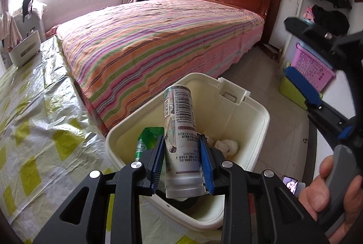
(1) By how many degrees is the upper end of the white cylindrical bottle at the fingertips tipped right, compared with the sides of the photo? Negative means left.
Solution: -4
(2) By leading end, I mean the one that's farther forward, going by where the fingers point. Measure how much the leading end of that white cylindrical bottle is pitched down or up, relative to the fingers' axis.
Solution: 44 deg up
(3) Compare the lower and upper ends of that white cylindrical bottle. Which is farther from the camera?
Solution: The upper end
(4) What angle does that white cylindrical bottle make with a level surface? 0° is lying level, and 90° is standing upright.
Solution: 11 deg
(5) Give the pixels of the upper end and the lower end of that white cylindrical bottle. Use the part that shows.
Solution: (x=176, y=84) and (x=184, y=197)
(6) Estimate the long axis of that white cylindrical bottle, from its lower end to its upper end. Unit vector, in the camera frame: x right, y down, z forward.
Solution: x=-0.07, y=-0.92, z=0.38
